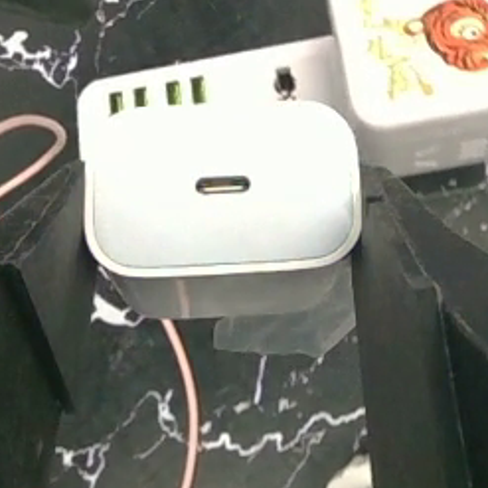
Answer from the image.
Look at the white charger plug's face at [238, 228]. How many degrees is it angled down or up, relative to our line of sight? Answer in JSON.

{"direction": "up", "degrees": 13}

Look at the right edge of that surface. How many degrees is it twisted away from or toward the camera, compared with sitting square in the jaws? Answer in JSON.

{"direction": "away", "degrees": 2}

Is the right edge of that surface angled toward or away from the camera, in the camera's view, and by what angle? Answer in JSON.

{"direction": "away", "degrees": 1}

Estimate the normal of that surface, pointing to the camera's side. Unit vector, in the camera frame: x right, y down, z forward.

(0.02, -0.20, -0.98)

